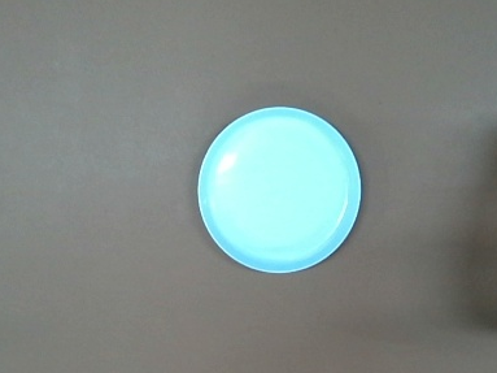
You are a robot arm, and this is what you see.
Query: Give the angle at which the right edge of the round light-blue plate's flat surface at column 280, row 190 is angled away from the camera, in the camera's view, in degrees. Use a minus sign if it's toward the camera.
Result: 0
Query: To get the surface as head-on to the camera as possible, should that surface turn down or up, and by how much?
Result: turn it 1° up
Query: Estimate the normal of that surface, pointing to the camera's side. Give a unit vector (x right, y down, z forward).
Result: [-0.07, 0.02, -1.00]
